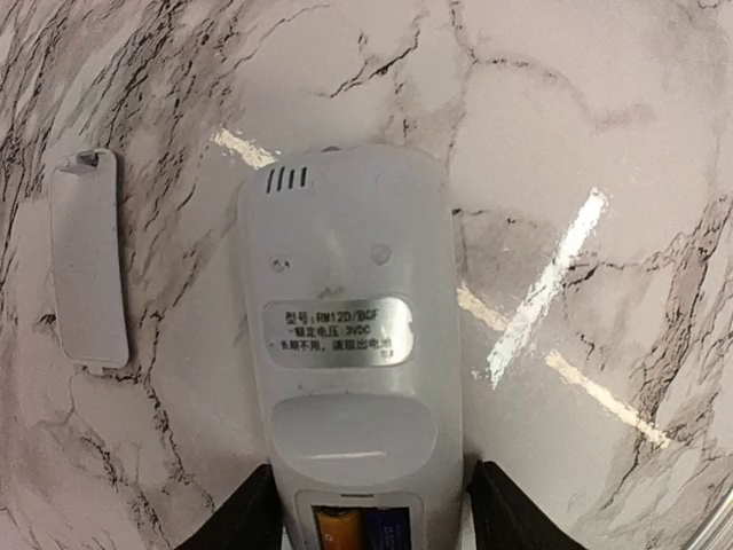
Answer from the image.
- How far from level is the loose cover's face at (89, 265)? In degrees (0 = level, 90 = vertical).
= 0 deg
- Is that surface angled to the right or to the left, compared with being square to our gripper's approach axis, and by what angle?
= 0 deg
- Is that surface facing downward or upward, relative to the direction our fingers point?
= up
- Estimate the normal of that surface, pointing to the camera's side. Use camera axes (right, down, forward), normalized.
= [-0.04, 0.09, -1.00]
